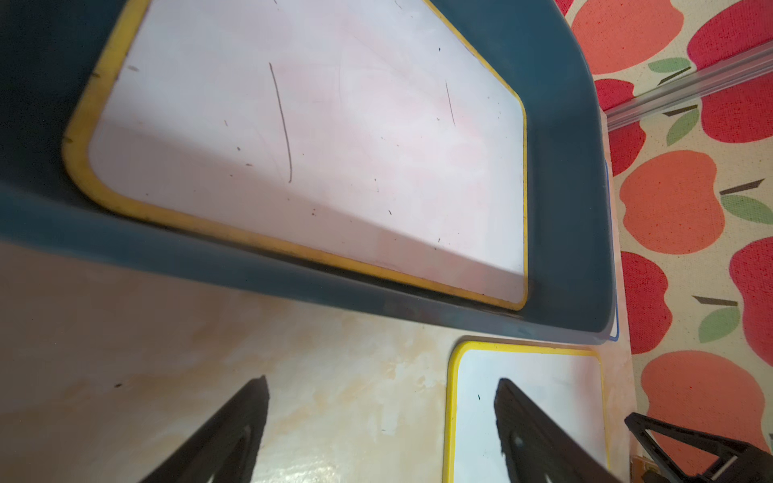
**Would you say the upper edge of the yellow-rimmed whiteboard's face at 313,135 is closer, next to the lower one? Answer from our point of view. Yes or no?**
no

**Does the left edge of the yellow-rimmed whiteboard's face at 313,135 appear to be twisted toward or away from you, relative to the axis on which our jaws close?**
toward me

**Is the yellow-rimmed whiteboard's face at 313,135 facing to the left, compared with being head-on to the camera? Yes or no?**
no

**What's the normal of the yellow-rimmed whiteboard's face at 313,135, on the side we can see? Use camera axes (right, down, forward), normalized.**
[0.60, -0.12, -0.79]

